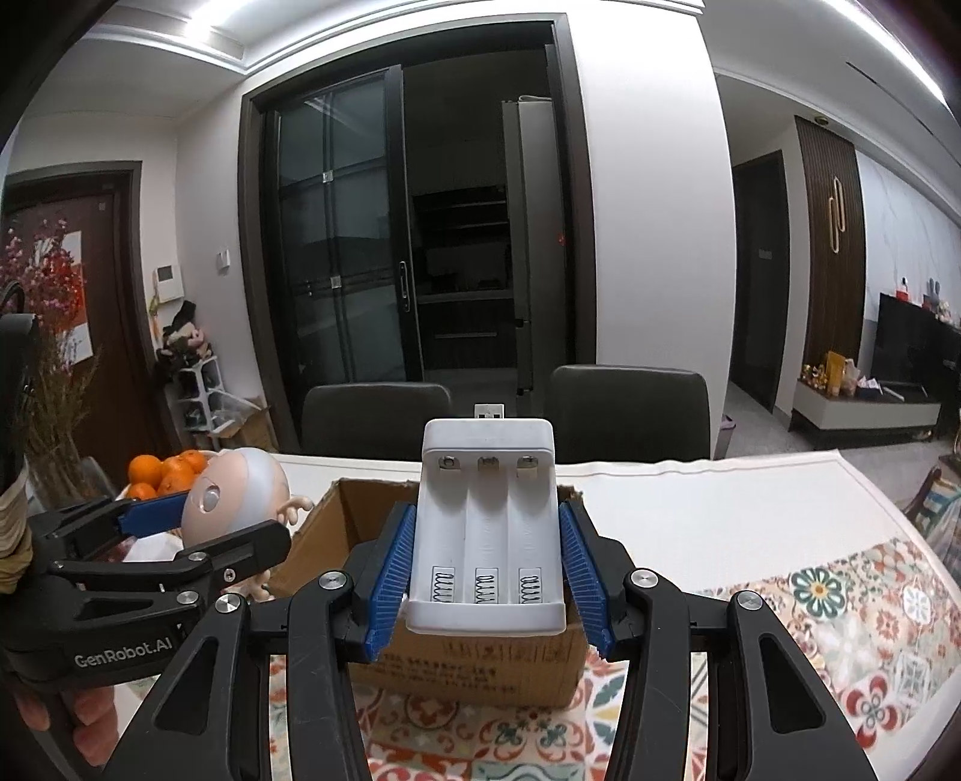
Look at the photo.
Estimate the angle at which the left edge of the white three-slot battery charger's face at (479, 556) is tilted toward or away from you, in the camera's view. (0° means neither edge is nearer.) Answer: 3 degrees away
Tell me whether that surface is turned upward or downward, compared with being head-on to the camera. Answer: up
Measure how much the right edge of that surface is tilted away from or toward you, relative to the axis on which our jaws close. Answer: 2 degrees toward
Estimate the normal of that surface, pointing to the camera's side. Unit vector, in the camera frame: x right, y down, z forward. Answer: [-0.04, -0.66, -0.75]
